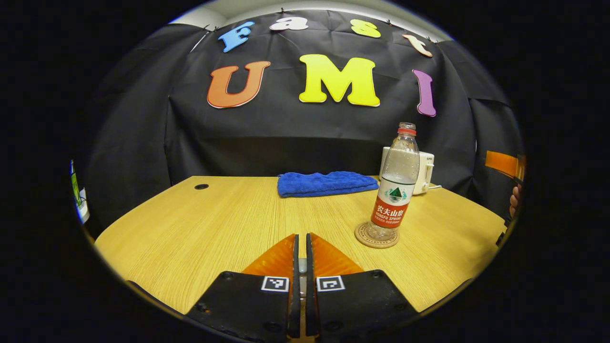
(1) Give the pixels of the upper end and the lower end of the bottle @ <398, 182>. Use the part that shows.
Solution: <408, 122> and <376, 240>
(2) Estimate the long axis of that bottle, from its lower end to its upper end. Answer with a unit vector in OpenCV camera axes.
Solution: [0.14, -0.97, -0.17]
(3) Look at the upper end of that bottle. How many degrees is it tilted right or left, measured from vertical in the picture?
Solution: 15 deg right.
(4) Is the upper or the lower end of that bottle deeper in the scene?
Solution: Lower.
